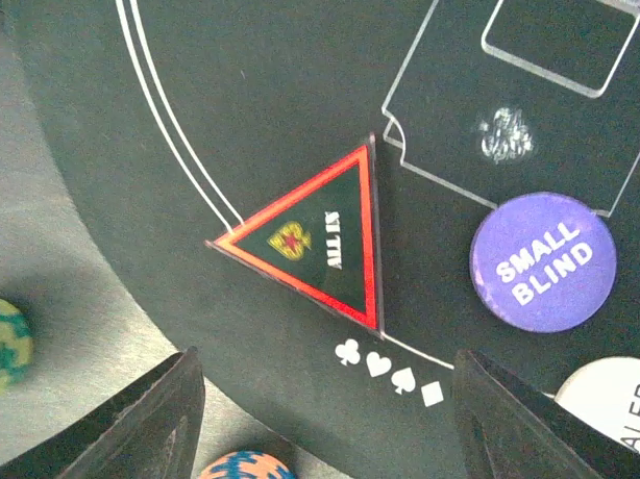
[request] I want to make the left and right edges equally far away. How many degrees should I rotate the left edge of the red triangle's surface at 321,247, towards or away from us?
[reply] Turn it towards us by 3°
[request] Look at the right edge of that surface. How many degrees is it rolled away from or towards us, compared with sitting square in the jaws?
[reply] Towards by 3°
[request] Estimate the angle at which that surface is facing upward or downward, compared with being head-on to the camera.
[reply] Down by 2°
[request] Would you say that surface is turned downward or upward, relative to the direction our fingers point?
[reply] Up
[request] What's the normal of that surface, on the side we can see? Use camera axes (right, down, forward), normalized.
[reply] [-0.06, 0.02, -1.00]
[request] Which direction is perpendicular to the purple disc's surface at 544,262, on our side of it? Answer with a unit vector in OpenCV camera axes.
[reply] [-0.09, -0.02, -1.00]
